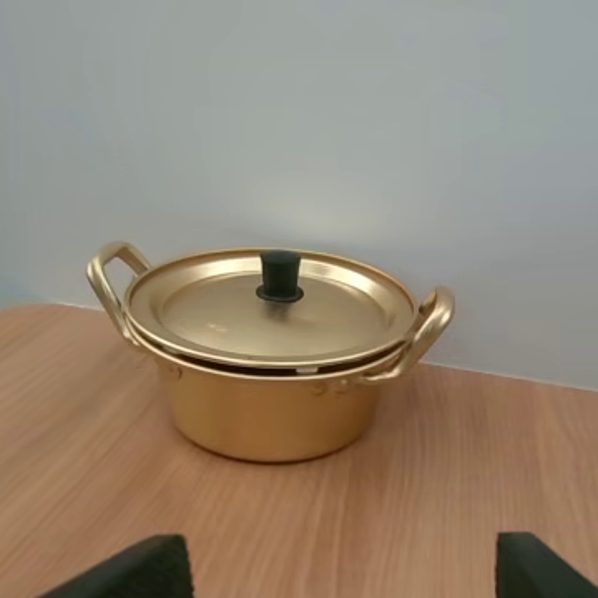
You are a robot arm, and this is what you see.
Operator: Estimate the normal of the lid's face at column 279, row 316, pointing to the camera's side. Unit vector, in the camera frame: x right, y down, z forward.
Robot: [0.04, -0.93, -0.37]
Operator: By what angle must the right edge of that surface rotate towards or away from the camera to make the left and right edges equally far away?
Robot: turn it 3° towards the camera
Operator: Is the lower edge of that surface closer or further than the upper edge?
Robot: closer
